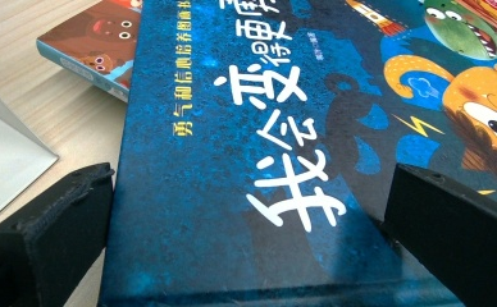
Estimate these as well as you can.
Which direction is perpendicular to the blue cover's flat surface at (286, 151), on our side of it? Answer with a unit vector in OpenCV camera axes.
(0.18, -0.54, -0.82)
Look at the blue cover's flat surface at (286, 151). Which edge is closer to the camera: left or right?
The left edge
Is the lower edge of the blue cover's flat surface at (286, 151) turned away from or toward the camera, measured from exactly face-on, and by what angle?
34 degrees toward the camera
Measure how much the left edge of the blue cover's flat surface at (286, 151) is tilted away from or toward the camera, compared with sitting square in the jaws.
7 degrees toward the camera
